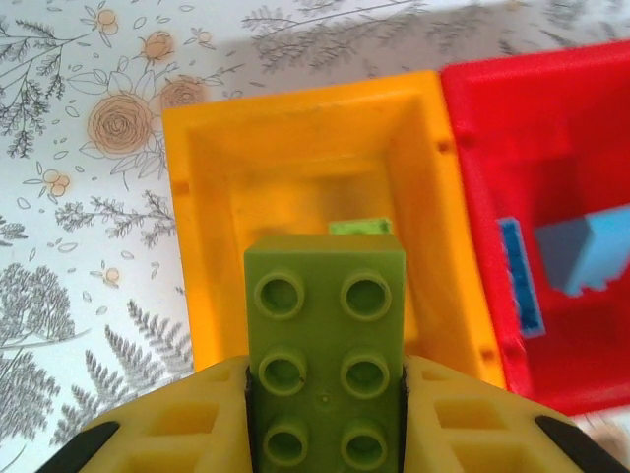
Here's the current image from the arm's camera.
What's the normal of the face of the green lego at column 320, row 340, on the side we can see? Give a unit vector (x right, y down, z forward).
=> [-0.05, 0.13, -0.99]
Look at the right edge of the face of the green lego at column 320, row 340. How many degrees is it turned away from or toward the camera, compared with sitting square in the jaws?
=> Toward the camera by 2°.
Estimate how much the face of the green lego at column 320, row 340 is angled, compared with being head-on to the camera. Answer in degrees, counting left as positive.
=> 2
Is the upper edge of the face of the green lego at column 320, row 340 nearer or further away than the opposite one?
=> Nearer.
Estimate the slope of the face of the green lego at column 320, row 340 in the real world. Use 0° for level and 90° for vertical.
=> 14°.
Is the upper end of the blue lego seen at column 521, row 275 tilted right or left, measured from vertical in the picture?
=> Left.
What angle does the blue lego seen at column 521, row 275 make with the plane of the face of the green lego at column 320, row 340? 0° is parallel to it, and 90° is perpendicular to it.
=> 12°.
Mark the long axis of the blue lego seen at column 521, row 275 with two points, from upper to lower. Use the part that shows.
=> column 507, row 217 and column 535, row 336
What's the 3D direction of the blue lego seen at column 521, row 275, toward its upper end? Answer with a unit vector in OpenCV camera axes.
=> [-0.19, -0.98, 0.09]
